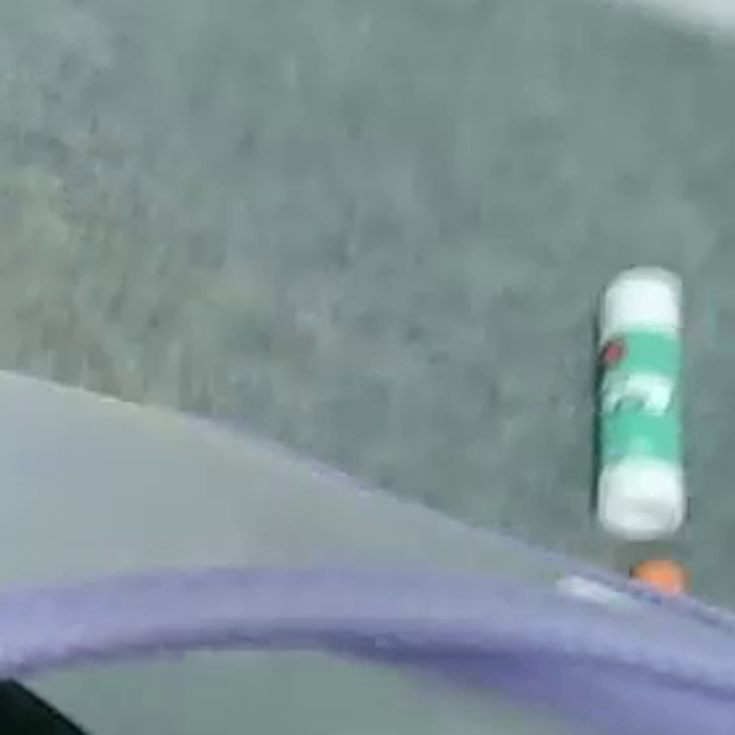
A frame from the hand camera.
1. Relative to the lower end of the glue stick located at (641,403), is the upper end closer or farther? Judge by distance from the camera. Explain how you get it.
Ends: upper (642,268); lower (640,539)
Axis, lower to upper (right, down, forward): (0.12, -0.74, 0.67)
Result: farther
